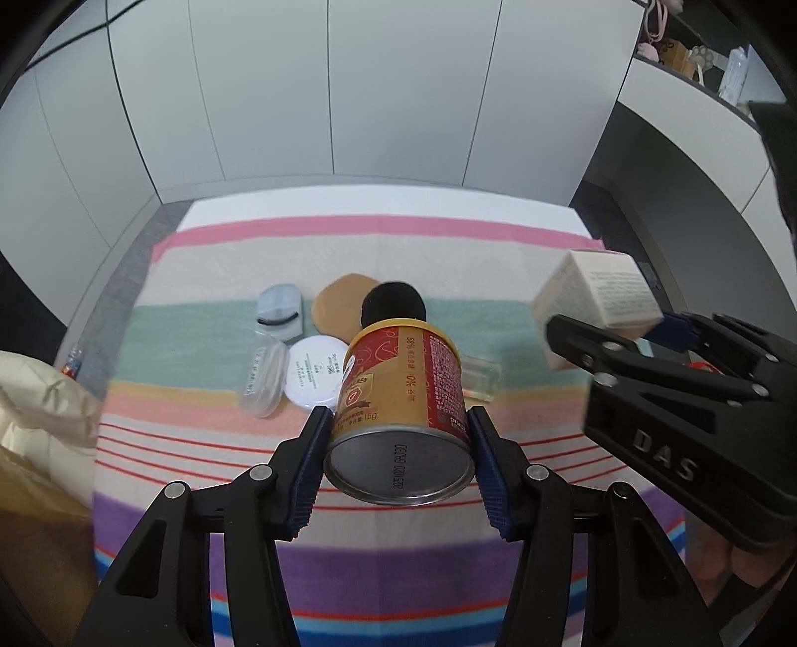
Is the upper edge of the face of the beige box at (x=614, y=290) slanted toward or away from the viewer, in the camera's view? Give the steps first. Normal (right, down, forward): (0.07, -0.43, -0.90)
Result: away from the viewer
